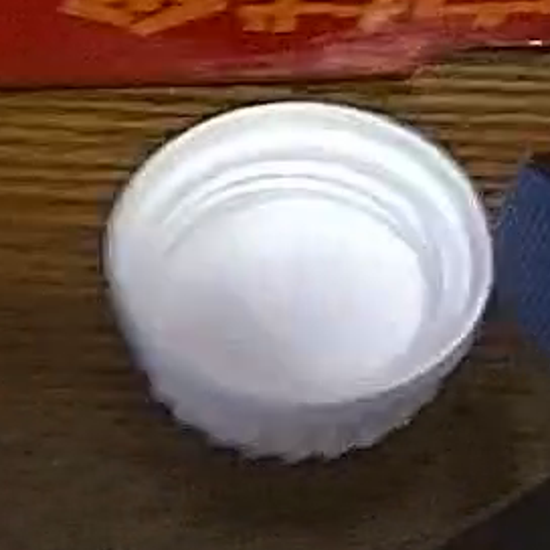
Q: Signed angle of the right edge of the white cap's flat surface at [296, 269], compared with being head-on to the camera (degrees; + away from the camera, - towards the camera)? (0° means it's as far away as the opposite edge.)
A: 2
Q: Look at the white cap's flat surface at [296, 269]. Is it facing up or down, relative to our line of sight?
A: up
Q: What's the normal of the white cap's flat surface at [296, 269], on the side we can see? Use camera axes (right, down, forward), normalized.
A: [0.02, -0.50, -0.87]
